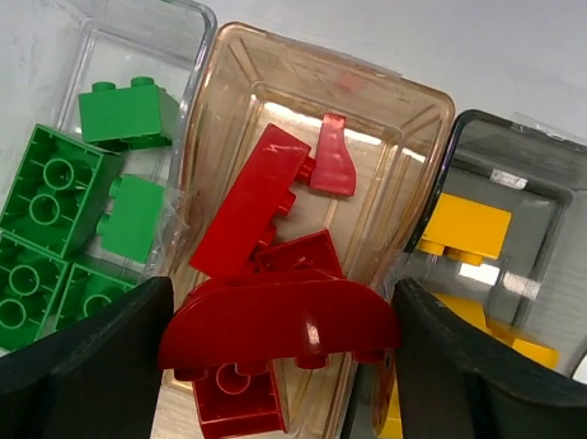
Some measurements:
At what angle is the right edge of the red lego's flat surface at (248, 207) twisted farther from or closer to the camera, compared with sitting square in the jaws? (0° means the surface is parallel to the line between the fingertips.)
0°.
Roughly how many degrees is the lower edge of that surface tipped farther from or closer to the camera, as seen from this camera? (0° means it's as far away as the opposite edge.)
Farther from the camera by 2°.
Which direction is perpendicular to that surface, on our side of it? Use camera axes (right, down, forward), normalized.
[-0.01, 0.06, -1.00]
